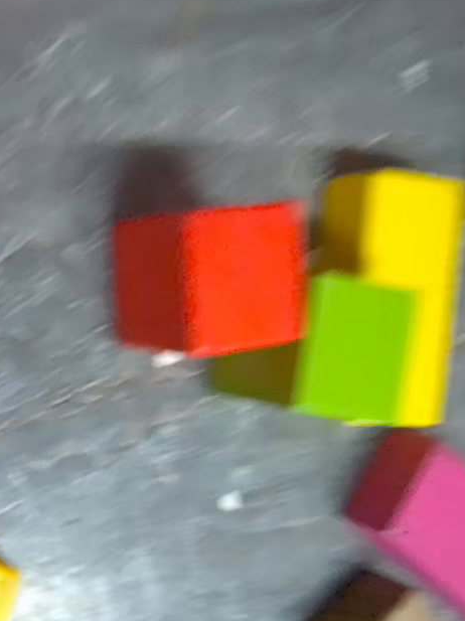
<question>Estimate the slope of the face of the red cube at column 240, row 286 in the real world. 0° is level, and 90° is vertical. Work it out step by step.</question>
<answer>Normal (right, down, forward): (0.64, 0.04, -0.76)
Up: (0.66, 0.04, -0.75)
Result: 1 deg</answer>
